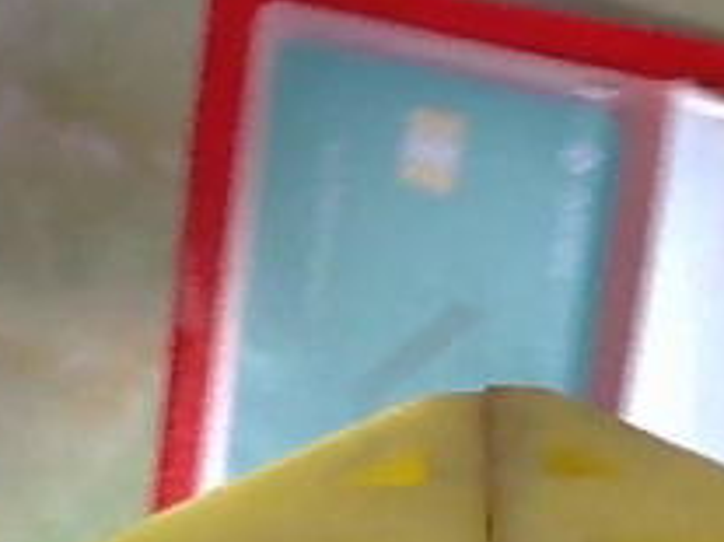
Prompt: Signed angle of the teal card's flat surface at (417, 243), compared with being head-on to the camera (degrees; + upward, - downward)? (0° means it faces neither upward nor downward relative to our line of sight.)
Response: -12

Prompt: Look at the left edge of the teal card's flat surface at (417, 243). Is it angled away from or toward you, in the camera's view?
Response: Away from me

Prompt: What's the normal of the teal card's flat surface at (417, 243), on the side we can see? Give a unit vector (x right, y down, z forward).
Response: (-0.56, 0.18, -0.81)

